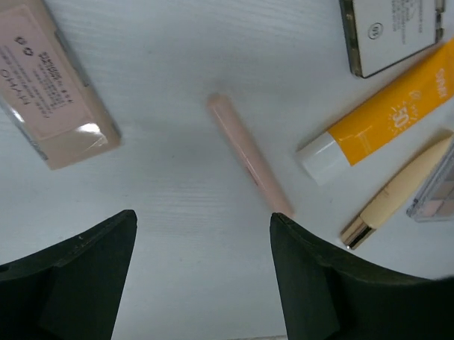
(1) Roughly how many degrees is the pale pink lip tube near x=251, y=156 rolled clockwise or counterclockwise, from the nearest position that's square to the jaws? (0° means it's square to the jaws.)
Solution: Counterclockwise by 30°
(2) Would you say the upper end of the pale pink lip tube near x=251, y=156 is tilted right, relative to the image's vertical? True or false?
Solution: False
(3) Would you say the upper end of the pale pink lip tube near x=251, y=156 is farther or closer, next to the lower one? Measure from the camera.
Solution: Closer
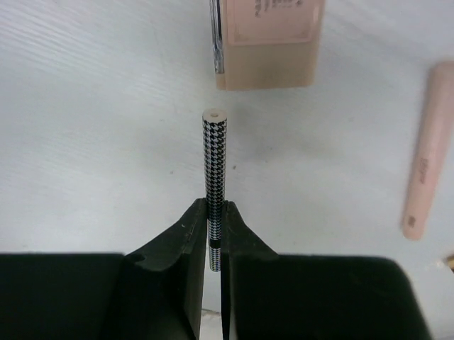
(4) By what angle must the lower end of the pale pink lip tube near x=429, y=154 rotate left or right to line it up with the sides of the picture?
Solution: Turn it right by 10°
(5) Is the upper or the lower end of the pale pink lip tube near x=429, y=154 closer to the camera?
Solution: The upper end
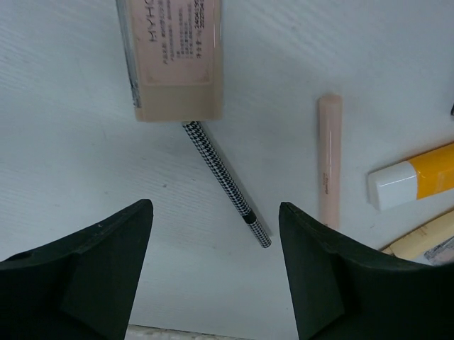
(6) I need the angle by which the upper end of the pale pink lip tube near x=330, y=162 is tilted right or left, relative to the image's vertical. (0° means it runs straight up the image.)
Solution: Right by 1°
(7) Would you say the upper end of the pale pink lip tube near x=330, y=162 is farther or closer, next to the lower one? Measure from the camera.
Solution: Closer
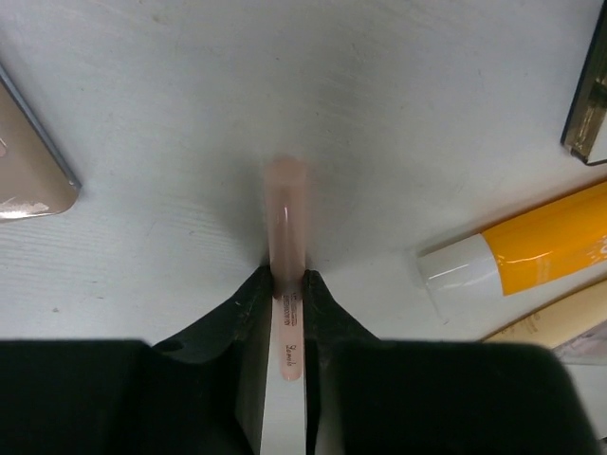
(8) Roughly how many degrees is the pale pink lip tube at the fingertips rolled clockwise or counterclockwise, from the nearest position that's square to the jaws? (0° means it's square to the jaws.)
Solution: 0°
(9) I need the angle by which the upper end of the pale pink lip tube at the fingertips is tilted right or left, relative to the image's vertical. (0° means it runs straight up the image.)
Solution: Left by 2°
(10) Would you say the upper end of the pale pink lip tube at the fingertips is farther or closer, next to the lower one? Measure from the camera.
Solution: Closer
